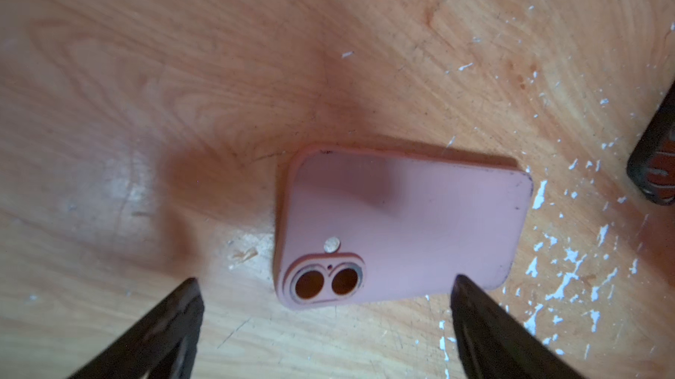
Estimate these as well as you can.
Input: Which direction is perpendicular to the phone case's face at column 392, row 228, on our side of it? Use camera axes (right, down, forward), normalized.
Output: x=0.36, y=0.34, z=-0.87
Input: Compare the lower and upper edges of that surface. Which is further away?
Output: Lower.
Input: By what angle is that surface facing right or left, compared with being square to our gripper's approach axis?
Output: Right by 18°.
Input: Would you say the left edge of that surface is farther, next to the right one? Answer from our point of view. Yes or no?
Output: No.
